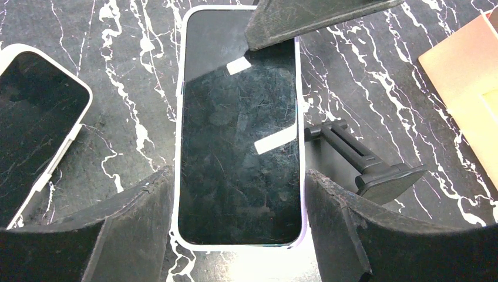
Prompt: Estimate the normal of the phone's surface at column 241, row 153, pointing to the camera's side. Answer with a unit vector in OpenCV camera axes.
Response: x=0.02, y=-0.15, z=-0.99

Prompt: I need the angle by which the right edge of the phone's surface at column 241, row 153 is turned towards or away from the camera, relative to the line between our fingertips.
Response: 0°

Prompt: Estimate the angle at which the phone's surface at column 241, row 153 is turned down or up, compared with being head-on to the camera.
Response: 6° up

